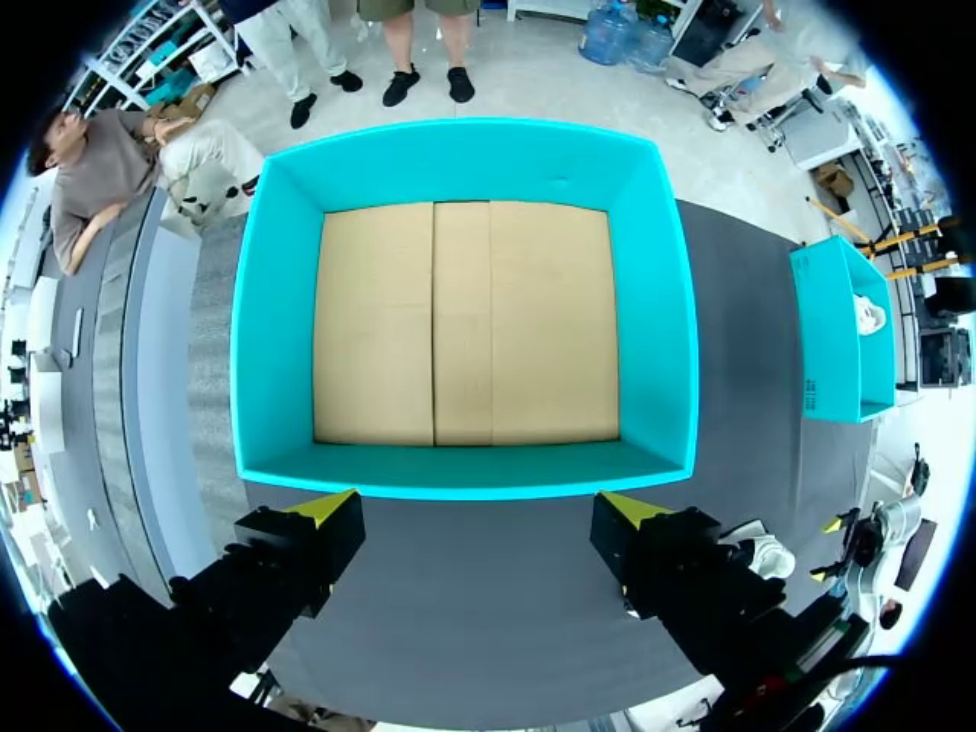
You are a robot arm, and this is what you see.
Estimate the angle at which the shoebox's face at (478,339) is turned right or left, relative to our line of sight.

1° right

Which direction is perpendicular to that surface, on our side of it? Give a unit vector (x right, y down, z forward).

(0.04, -0.03, -1.00)

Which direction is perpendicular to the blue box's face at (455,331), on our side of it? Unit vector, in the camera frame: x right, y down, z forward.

(0.04, -0.03, -1.00)

